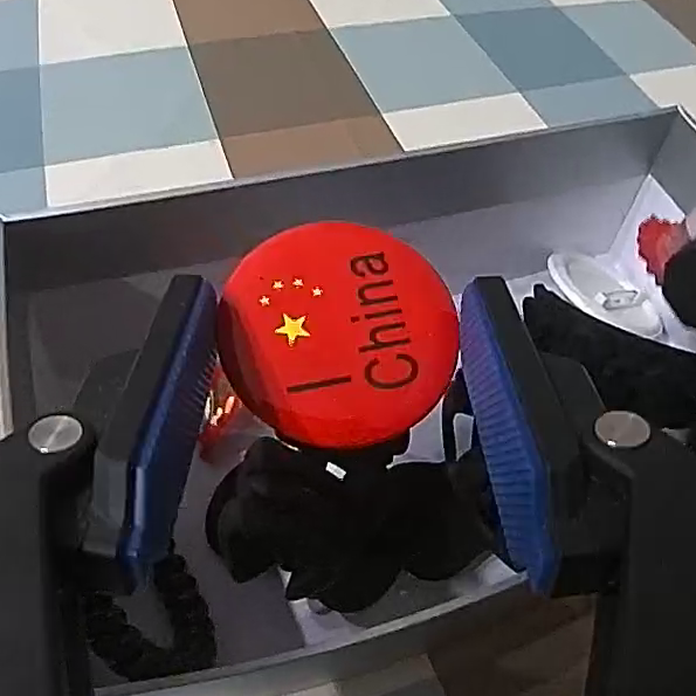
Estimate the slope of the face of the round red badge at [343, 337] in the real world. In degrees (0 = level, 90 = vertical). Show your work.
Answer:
Normal (right, down, forward): x=0.10, y=-0.35, z=-0.93
Up: x=0.11, y=-0.54, z=-0.84
Result: 12°
